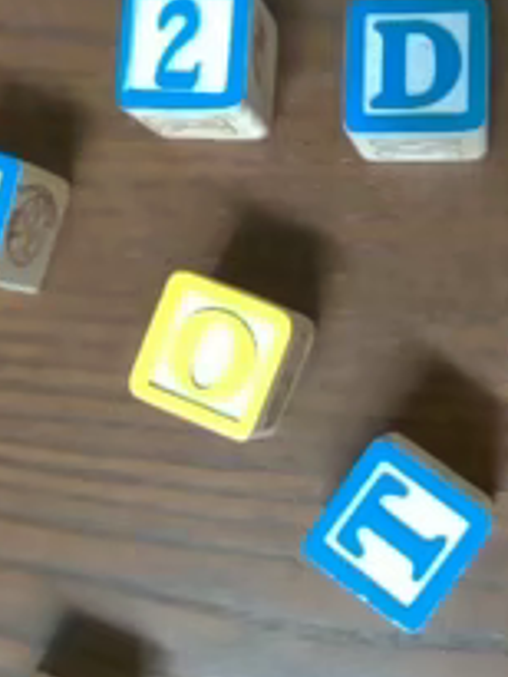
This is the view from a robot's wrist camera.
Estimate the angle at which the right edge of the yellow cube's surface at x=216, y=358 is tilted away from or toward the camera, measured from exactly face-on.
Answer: Toward by 15 deg.
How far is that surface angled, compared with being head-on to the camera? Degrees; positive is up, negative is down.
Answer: 1
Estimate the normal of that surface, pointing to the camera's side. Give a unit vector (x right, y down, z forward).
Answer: [-0.23, -0.04, -0.97]
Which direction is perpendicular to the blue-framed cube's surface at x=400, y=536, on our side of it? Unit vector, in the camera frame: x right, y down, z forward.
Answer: [-0.23, -0.04, -0.97]
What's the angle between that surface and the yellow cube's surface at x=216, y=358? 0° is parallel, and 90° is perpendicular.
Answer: 0 deg.
